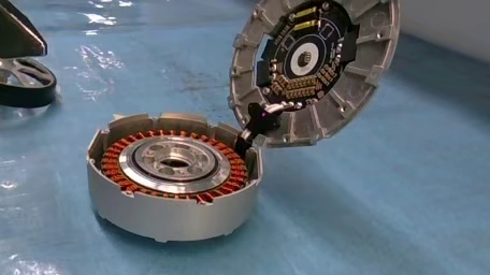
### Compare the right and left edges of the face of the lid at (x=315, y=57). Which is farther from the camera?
the left edge

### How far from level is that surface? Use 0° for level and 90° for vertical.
78 degrees

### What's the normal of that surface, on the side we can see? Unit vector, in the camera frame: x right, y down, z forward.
x=-0.52, y=0.08, z=-0.85

